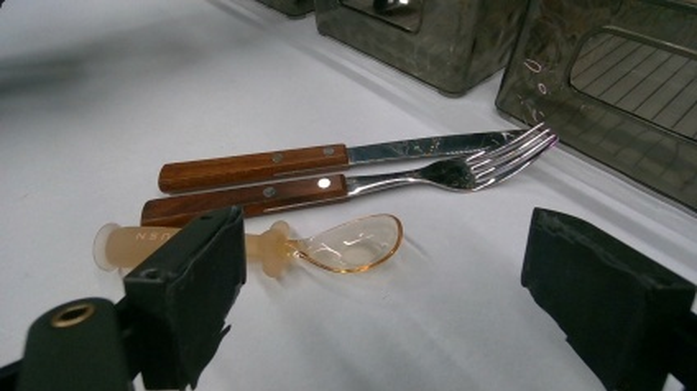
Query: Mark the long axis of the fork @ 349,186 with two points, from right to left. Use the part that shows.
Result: 559,160 and 140,213
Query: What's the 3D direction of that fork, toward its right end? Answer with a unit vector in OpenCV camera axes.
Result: (0.99, -0.13, 0.10)
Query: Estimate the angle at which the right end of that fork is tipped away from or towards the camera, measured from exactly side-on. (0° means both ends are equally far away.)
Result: 9° away
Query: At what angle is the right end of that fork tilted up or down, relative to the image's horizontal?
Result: 7° up
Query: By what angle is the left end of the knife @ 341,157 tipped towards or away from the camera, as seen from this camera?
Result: 7° towards
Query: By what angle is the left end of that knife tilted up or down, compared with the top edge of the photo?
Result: 7° down
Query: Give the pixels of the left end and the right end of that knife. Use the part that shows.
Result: 157,180 and 523,136
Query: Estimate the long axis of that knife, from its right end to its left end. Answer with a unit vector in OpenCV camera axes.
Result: (-0.99, 0.13, -0.10)
